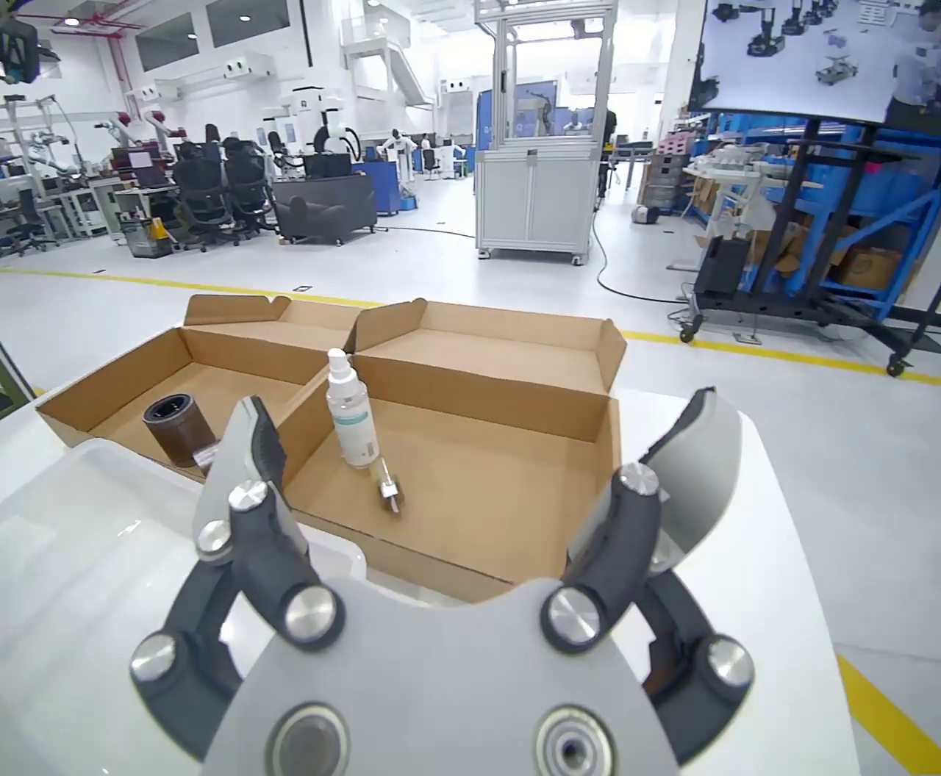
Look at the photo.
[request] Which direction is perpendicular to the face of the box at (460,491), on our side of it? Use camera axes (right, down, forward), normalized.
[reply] x=-0.02, y=-0.78, z=-0.62
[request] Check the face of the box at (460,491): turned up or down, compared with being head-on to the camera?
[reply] up
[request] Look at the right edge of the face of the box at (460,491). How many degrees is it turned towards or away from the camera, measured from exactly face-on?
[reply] 2° towards the camera
